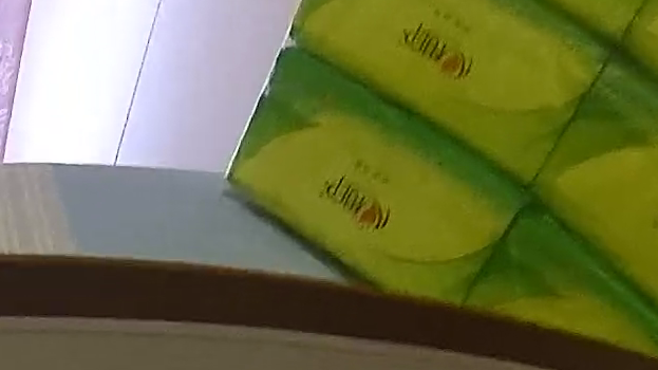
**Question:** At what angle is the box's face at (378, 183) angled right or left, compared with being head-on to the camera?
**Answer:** left by 19°

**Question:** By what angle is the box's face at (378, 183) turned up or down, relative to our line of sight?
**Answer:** 0°

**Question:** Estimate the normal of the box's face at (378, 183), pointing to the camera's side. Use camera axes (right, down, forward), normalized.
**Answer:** (-0.39, 0.01, -0.92)

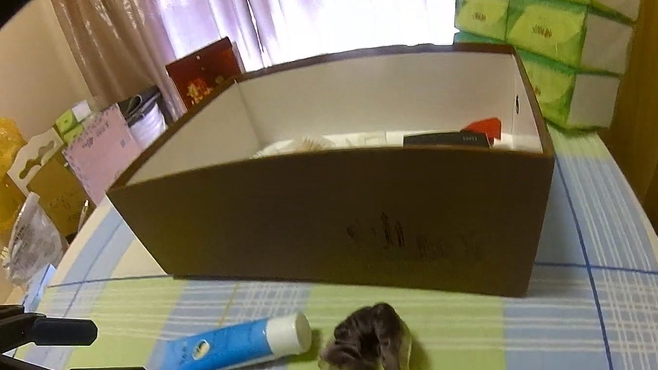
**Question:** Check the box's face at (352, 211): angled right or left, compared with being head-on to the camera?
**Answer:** left

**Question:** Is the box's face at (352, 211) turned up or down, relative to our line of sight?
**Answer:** down

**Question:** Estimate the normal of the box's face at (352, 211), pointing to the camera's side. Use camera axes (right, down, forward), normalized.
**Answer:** (-0.30, 0.60, -0.74)

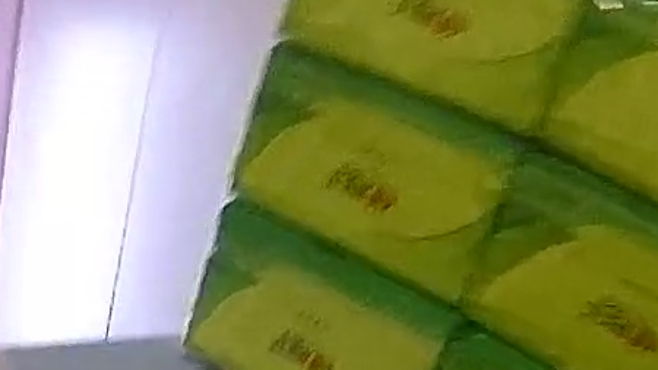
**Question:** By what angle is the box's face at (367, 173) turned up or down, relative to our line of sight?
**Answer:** up by 1°

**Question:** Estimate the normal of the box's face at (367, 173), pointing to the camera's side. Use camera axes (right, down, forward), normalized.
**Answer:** (-0.47, 0.00, -0.88)

